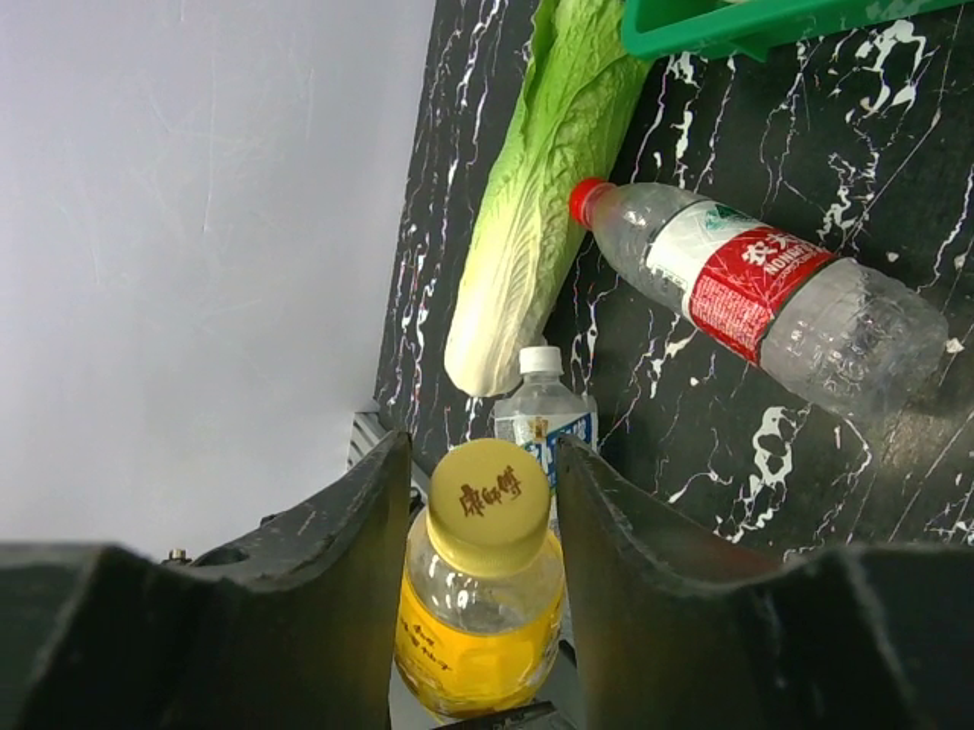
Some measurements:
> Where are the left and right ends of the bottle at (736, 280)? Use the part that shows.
(574, 190) and (922, 385)
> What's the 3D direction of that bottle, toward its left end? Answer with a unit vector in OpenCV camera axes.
x=-0.46, y=-0.52, z=0.72
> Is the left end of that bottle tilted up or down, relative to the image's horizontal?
up
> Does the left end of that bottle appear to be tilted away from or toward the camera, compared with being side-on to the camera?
away
